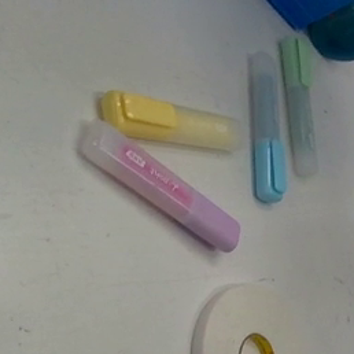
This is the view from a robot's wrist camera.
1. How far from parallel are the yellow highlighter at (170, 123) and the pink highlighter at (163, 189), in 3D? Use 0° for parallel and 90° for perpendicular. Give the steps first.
Ends: left (99, 109); right (239, 137)
Axis, right to left (right, down, forward): [-0.66, -0.06, -0.75]
Other ends: right (238, 243); left (83, 132)
Other axis, left to right: [0.73, 0.53, 0.44]
Result: 33°
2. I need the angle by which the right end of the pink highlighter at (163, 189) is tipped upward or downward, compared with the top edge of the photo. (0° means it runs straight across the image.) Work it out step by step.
Ends: right (238, 243); left (83, 132)
Result: Downward by 36°
